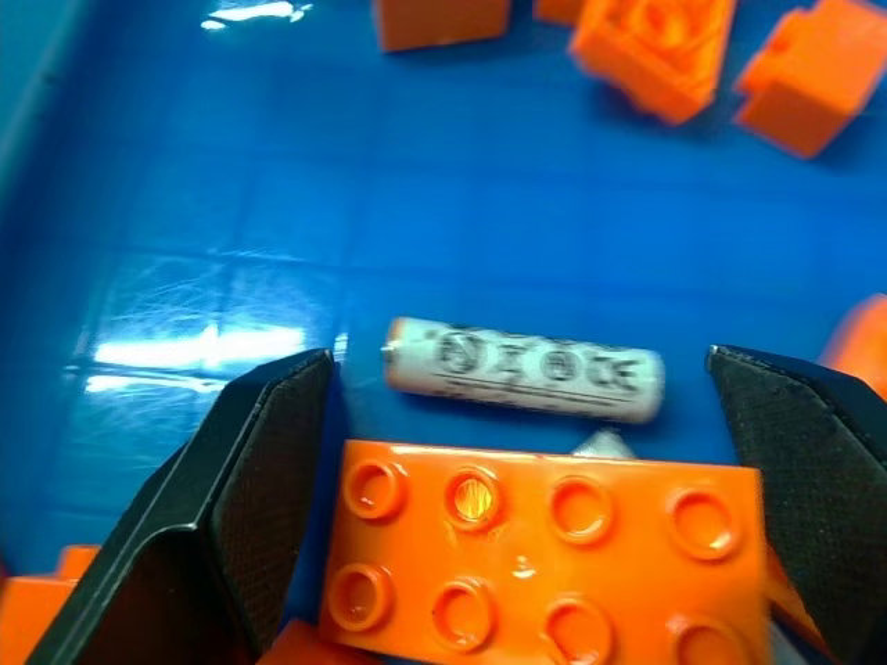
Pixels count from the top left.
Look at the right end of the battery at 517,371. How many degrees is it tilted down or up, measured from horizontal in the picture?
Down by 9 degrees
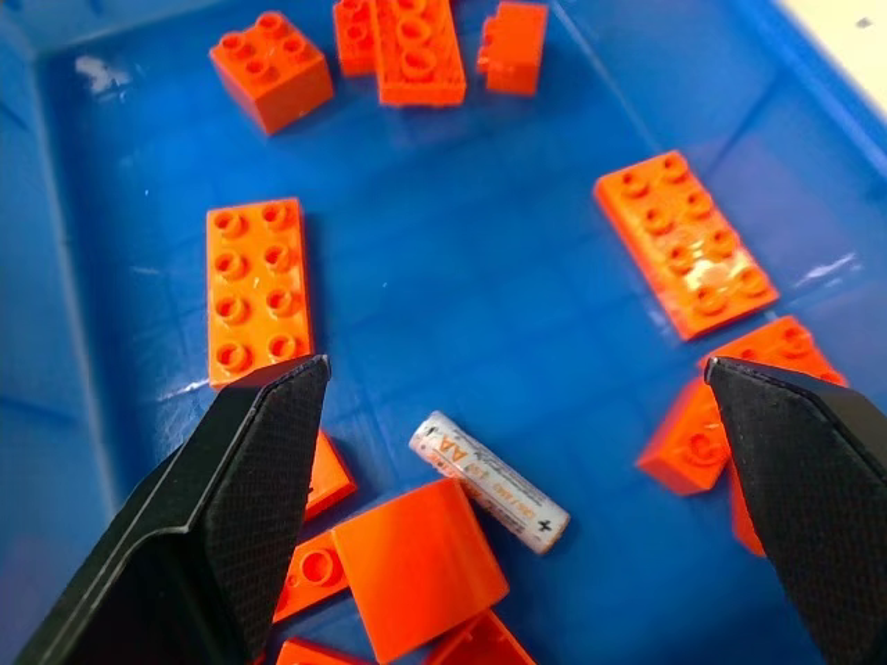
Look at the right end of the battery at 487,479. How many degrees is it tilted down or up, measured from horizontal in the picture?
Down by 39 degrees
